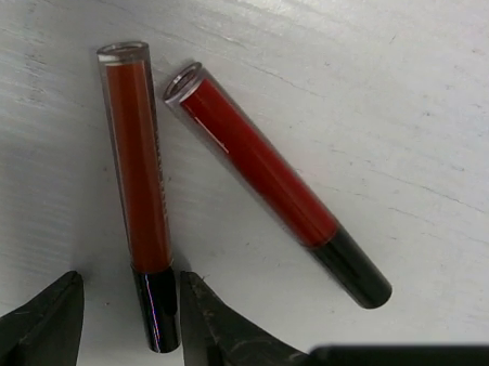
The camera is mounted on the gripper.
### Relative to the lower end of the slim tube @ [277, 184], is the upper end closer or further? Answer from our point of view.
closer

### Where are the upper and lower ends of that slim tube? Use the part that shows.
[178, 73] and [382, 304]

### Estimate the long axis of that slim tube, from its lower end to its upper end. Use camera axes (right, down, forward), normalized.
x=-0.60, y=-0.66, z=-0.45

